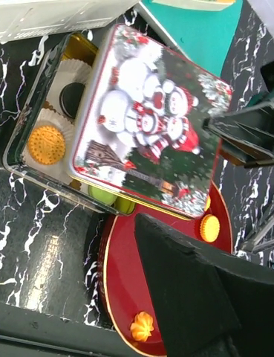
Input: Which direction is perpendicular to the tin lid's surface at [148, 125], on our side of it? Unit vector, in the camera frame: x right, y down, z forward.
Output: (0.57, -0.05, -0.82)
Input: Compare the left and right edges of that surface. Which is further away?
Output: Right.
